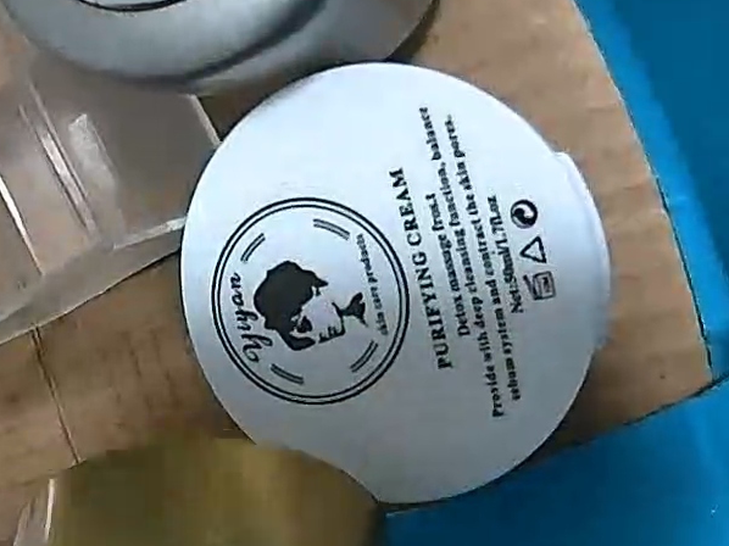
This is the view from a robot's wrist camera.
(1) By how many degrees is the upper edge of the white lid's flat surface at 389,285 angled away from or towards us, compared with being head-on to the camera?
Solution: 8° towards us
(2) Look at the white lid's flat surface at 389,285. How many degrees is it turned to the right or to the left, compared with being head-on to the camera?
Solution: 16° to the left
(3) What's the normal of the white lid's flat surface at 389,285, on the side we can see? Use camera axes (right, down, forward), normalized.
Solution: [-0.30, 0.11, -0.95]
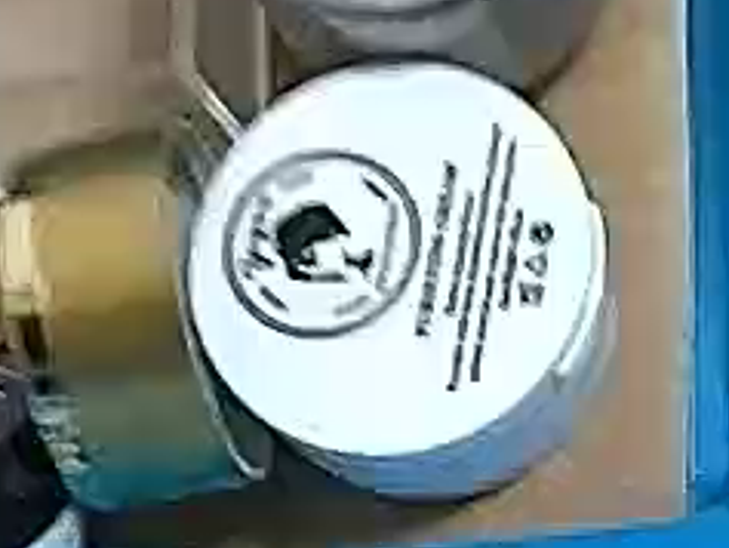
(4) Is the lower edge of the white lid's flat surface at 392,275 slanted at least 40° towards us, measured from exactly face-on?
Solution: No
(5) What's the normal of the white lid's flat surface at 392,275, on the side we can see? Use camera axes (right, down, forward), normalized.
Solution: [-0.22, -0.29, -0.93]
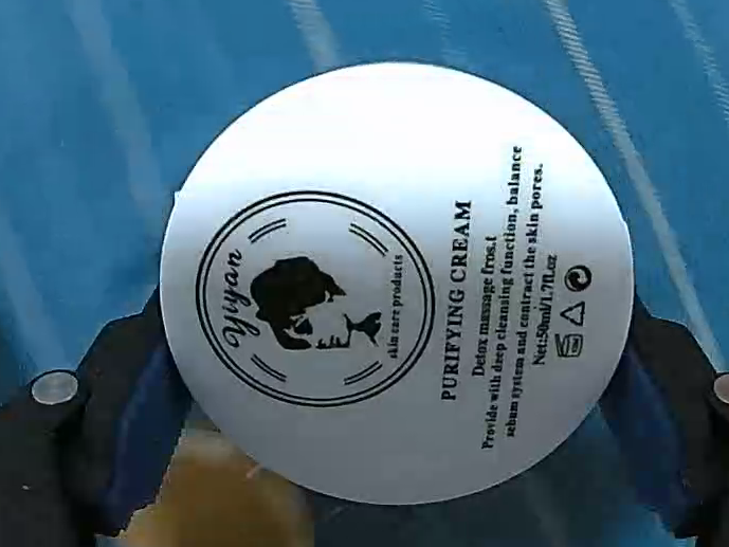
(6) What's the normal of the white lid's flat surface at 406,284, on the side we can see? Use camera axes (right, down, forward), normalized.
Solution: [-0.06, 0.27, -0.96]
